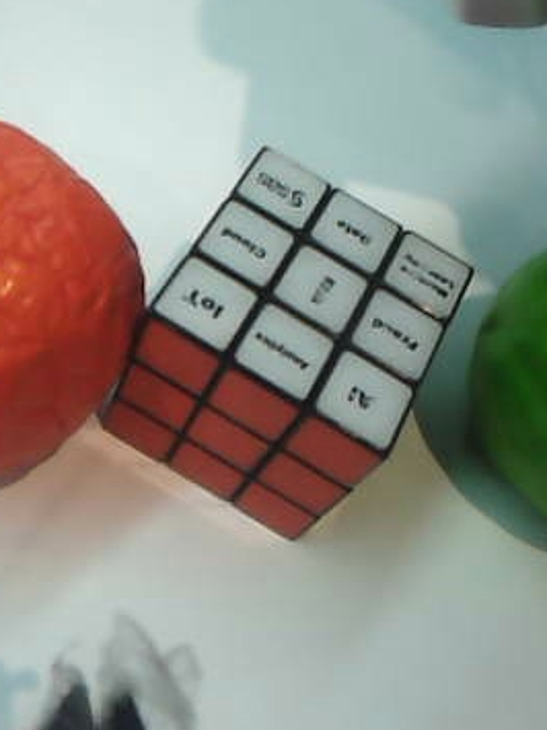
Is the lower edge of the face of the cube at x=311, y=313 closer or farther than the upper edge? closer
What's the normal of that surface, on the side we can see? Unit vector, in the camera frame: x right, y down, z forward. (0.32, -0.45, -0.83)
